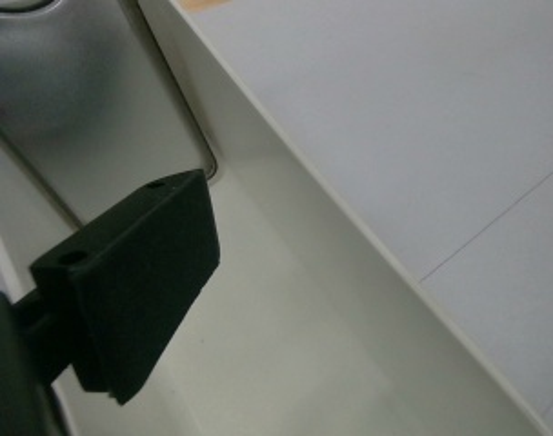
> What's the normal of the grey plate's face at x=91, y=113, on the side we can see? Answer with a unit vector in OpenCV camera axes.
(0.54, 0.37, -0.76)
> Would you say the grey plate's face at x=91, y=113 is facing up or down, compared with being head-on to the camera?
down
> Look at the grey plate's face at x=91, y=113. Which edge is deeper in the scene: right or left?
right
